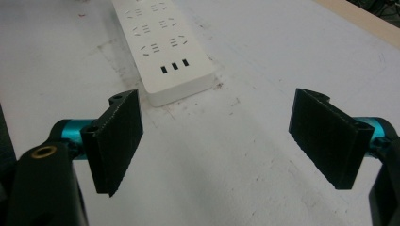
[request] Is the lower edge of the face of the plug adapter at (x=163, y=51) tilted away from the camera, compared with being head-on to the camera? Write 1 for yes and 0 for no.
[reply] 0
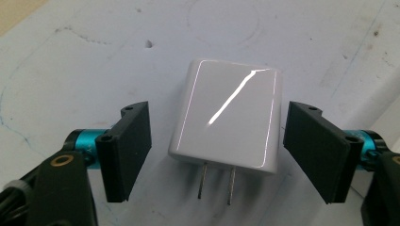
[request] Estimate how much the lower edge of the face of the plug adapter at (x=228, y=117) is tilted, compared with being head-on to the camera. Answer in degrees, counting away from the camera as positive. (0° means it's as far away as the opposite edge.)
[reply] -20
